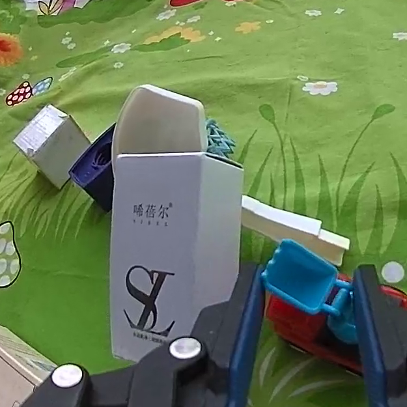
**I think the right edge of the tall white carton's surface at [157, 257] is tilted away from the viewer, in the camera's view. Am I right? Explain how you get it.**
Normal (right, down, forward): (-0.50, -0.07, -0.86)
Result: nope

